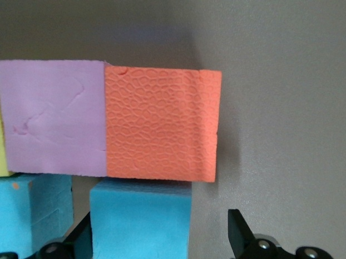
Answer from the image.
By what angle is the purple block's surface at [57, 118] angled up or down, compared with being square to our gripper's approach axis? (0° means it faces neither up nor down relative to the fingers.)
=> 1° down
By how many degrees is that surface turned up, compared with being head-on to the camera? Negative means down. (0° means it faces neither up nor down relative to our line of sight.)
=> -5
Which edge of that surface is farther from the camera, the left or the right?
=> left
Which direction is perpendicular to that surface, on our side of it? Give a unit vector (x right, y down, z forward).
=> [-0.10, 0.12, -0.99]
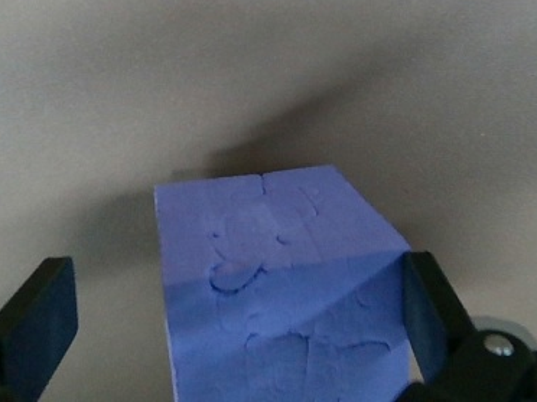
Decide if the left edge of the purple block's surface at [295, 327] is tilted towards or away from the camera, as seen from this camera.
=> towards
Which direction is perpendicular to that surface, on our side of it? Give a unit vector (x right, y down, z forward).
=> [0.20, 0.30, -0.93]
